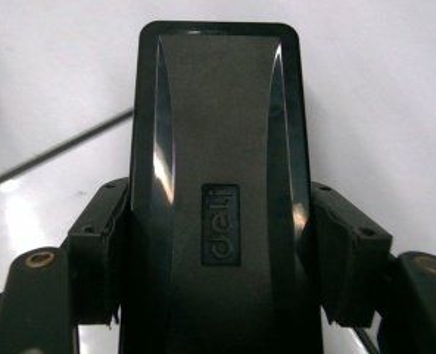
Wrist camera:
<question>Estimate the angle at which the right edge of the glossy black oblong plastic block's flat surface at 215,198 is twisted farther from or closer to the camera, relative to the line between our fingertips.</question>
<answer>2° closer to the camera.</answer>
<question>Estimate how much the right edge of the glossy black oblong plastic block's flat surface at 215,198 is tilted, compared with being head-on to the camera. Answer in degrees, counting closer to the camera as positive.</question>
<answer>-5</answer>
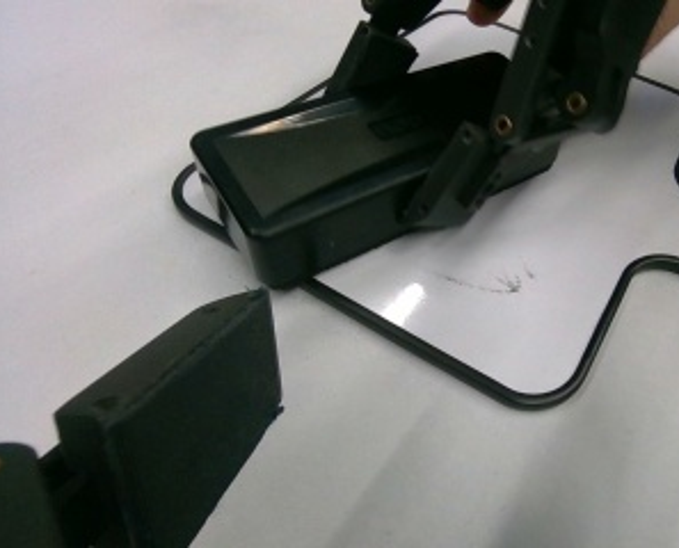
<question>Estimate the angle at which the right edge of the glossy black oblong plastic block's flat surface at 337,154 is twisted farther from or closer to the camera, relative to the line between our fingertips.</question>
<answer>11° farther from the camera.</answer>
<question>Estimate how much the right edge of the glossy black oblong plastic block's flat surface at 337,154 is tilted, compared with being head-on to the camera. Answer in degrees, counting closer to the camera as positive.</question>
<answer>2</answer>
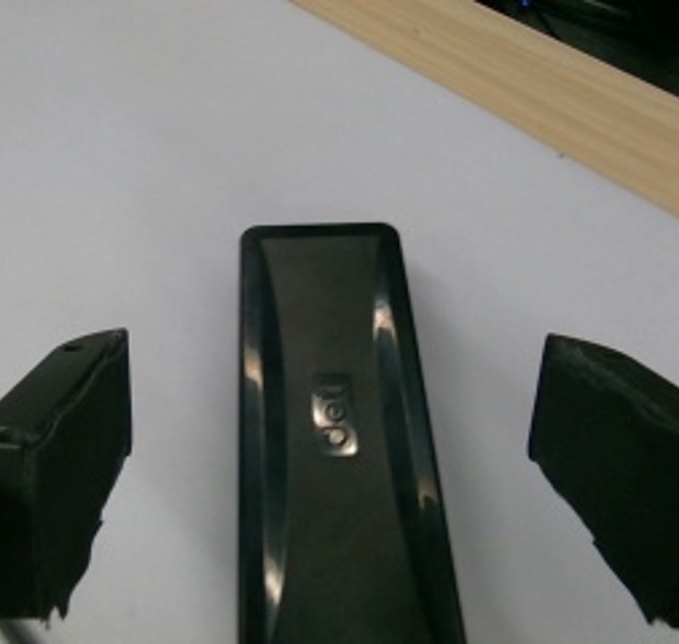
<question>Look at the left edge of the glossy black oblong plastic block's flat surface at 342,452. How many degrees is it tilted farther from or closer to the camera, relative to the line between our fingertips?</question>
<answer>1° farther from the camera.</answer>
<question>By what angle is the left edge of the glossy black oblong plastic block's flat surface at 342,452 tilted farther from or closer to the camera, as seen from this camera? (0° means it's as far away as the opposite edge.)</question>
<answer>6° closer to the camera.</answer>
